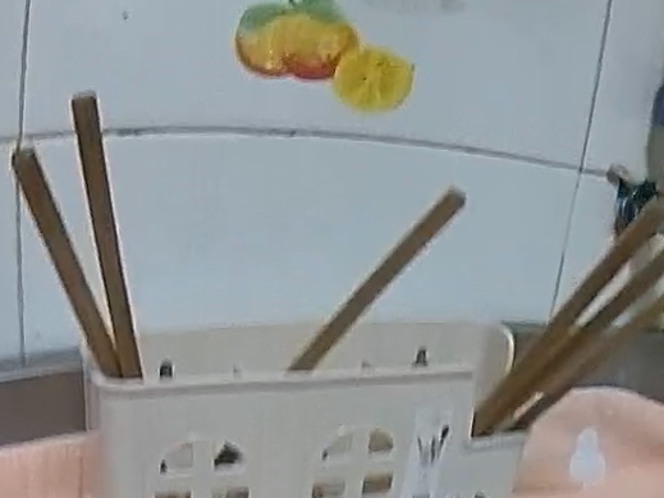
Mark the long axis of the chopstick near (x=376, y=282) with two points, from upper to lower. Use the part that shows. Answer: (x=461, y=192) and (x=294, y=375)
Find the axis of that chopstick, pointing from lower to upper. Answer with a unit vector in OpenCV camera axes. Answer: (0.61, -0.74, -0.29)
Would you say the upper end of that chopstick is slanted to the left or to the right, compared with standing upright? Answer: Right
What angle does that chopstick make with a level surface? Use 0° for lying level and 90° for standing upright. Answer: 57 degrees
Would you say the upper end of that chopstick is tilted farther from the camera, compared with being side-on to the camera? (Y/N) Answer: N
